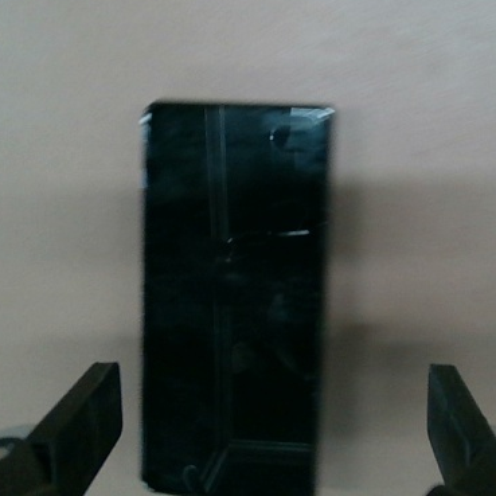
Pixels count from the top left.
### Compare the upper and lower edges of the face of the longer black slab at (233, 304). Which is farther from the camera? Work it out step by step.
Normal (right, down, forward): [-0.19, 0.21, -0.96]
Result: lower

